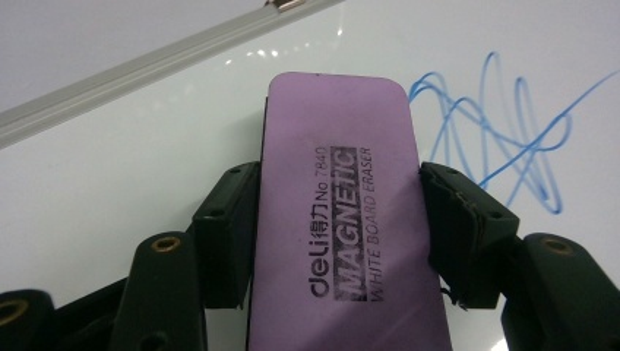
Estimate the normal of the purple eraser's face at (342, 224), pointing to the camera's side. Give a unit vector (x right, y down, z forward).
x=0.07, y=-0.42, z=-0.90
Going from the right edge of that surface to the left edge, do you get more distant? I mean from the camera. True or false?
false
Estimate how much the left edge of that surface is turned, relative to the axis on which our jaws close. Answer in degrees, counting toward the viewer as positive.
4
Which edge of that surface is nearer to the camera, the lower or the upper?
the lower edge
